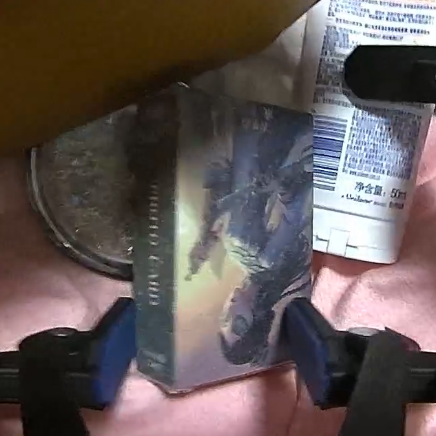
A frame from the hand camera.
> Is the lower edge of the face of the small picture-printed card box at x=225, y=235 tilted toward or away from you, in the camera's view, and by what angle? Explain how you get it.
Normal (right, down, forward): x=0.57, y=-0.07, z=-0.82
Result: 3° toward
